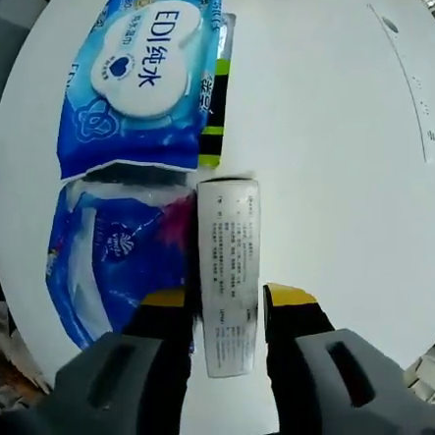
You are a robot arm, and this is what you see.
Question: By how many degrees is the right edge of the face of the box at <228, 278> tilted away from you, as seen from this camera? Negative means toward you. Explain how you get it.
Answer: Normal (right, down, forward): [0.08, -0.04, -1.00]
Result: 8

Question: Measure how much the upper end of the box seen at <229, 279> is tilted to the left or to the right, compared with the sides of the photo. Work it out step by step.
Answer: Ends: upper <229, 179>; lower <230, 378>
Result: 0 degrees

